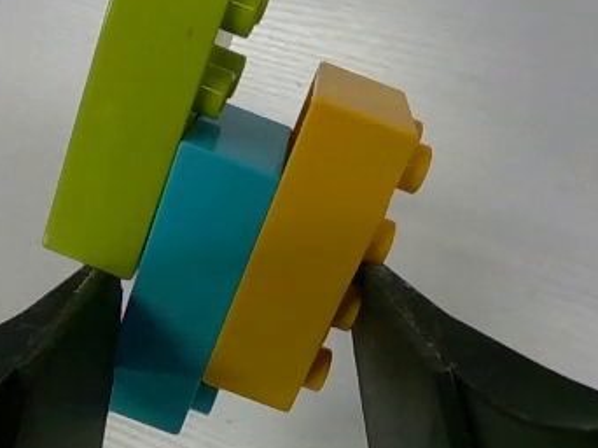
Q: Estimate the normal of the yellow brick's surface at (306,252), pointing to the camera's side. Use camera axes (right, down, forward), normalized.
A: x=-0.02, y=0.41, z=-0.91
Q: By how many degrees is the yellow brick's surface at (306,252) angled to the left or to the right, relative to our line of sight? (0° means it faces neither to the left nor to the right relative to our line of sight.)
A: to the left by 1 degree
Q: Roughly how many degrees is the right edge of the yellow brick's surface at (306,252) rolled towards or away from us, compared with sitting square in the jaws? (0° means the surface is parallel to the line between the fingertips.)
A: towards us by 5 degrees
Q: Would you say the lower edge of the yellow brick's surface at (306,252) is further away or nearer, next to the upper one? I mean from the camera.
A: further away
